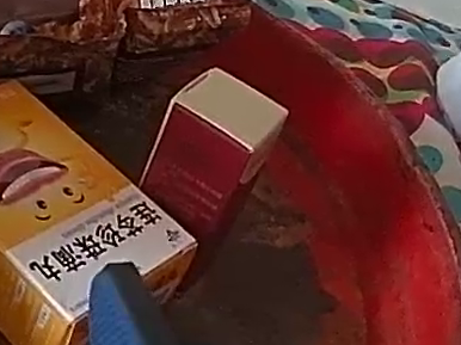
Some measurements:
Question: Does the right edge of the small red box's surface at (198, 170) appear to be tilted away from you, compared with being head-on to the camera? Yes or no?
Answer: No

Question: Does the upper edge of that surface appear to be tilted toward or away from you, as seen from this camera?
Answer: Toward

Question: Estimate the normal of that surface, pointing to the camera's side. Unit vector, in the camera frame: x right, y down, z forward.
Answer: [-0.40, 0.41, -0.82]

